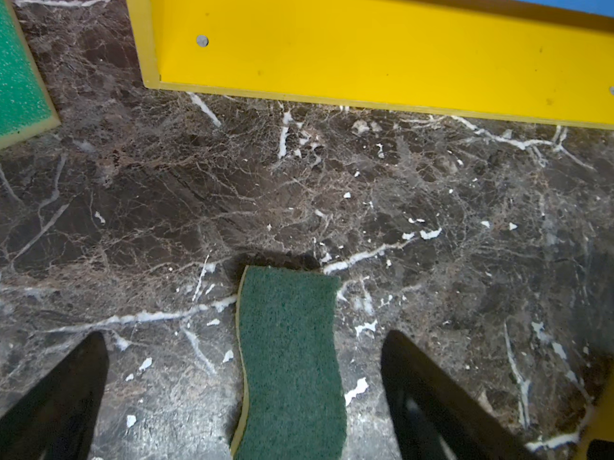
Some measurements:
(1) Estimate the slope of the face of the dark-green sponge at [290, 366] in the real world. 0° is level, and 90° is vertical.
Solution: 1°
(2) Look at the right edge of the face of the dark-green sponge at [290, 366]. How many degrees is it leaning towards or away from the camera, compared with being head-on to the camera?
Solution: 21° away from the camera
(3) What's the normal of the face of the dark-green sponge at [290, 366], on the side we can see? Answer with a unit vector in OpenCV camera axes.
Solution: [0.39, -0.06, -0.92]
